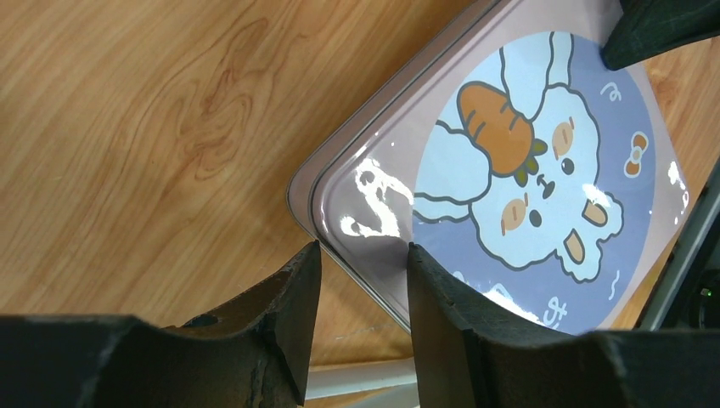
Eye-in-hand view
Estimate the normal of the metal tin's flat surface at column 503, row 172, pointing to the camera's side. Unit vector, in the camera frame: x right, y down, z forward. x=0.38, y=0.09, z=-0.92
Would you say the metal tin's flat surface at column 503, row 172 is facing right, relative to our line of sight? Yep
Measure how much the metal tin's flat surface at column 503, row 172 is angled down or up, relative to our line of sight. Down by 2°
